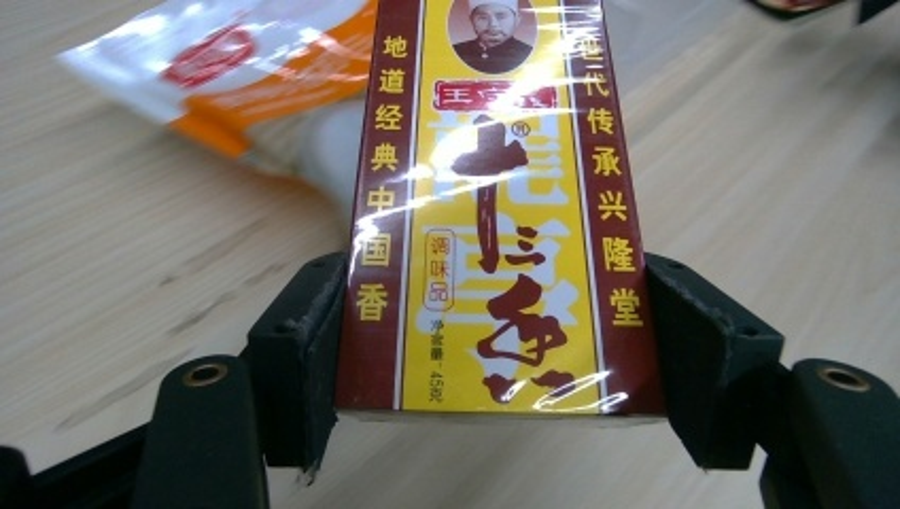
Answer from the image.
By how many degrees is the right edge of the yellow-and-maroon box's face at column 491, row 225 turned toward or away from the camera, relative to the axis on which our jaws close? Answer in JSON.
{"direction": "toward", "degrees": 1}

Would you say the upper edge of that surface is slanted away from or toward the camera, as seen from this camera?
away

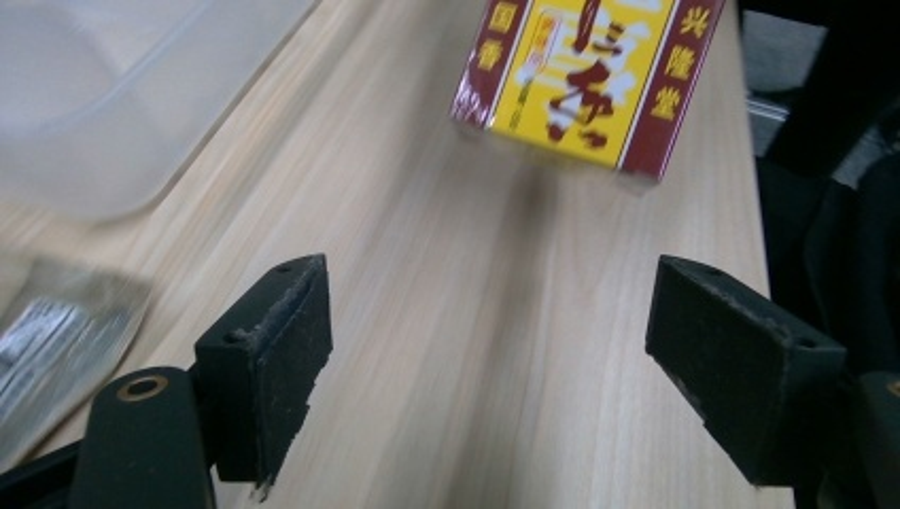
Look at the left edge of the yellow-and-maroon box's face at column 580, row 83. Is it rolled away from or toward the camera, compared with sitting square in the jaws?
away

